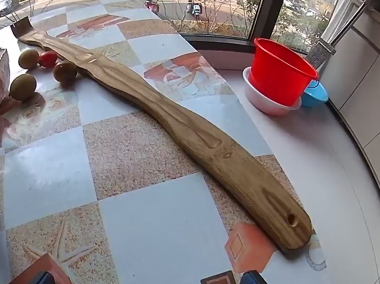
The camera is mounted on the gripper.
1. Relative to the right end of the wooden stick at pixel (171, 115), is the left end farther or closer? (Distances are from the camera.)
Farther
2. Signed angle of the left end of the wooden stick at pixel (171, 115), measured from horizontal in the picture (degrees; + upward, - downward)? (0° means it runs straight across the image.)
36
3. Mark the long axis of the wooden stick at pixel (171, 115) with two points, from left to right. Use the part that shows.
(11, 27) and (306, 243)
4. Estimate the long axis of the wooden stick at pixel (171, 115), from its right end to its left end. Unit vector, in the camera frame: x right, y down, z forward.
x=-0.72, y=-0.61, z=0.33
